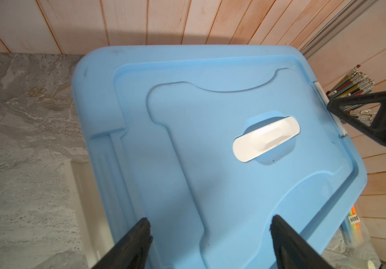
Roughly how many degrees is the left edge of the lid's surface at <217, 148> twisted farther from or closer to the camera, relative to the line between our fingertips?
22° closer to the camera
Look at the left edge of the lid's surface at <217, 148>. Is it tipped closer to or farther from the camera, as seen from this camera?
closer to the camera
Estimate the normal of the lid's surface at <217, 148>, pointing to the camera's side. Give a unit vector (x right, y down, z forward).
x=0.29, y=-0.35, z=-0.89
